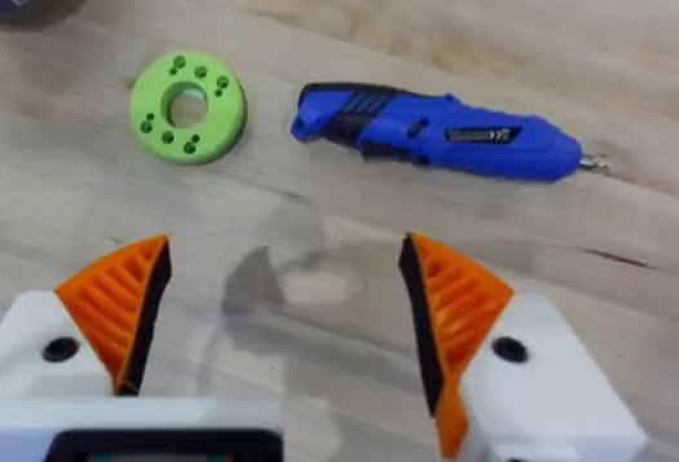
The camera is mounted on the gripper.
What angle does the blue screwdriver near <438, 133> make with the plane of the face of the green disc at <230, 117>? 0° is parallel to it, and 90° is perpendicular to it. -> 1 degree
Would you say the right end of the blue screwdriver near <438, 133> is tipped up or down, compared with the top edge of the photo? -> down
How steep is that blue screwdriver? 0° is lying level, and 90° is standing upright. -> 1 degree
